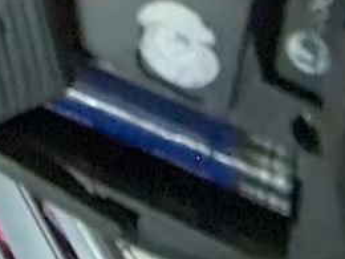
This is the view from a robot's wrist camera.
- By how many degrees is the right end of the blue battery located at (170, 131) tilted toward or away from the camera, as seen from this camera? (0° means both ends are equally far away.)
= 0°
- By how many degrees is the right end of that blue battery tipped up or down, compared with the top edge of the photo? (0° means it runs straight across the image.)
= down by 25°
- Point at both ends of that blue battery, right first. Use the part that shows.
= (295, 189) and (57, 79)
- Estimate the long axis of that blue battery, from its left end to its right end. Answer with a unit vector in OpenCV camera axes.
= x=0.95, y=0.31, z=0.01
